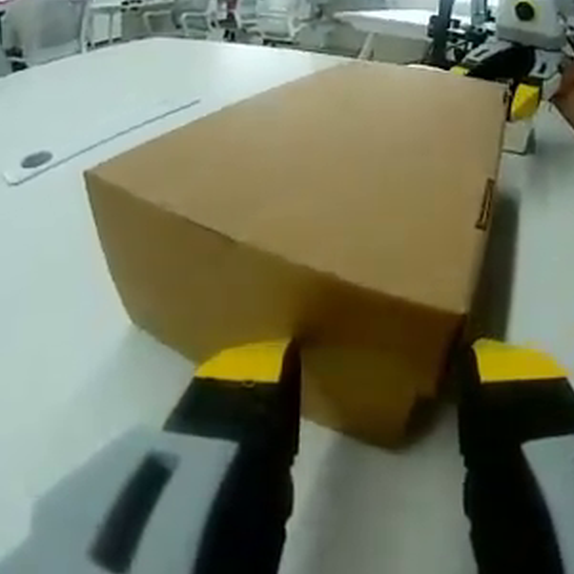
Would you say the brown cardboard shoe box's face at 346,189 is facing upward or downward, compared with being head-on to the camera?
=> up
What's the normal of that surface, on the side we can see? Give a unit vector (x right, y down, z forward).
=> x=-0.01, y=-0.73, z=-0.69
